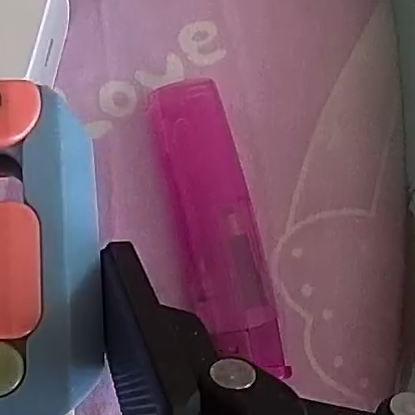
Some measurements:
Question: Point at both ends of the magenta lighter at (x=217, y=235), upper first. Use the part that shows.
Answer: (x=173, y=83) and (x=253, y=388)

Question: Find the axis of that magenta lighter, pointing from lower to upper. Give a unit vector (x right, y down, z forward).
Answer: (-0.27, -0.92, 0.30)

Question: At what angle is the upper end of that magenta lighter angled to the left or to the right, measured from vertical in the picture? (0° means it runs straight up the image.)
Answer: 15 degrees left

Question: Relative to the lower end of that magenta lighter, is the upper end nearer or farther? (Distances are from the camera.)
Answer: farther

